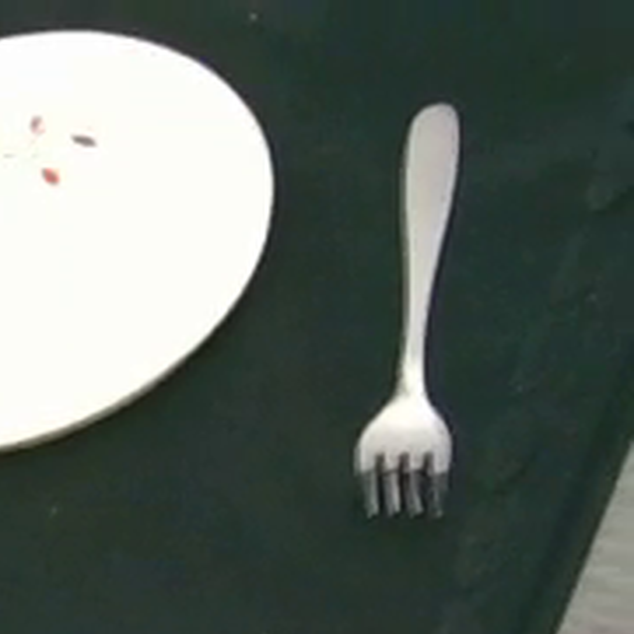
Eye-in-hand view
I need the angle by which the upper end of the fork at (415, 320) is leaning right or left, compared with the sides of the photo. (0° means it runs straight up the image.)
6° right

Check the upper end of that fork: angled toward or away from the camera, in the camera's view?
Away

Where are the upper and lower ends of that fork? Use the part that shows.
(437, 105) and (396, 518)

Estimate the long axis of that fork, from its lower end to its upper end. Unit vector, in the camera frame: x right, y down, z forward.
[0.02, -0.76, 0.65]

